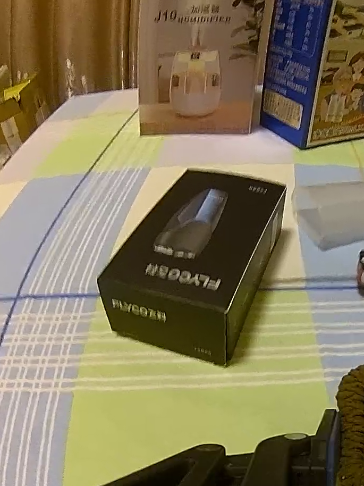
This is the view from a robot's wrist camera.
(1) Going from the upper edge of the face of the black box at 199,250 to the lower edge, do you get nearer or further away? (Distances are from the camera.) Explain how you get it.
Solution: Normal (right, down, forward): [-0.09, -0.77, -0.63]
Result: Nearer.
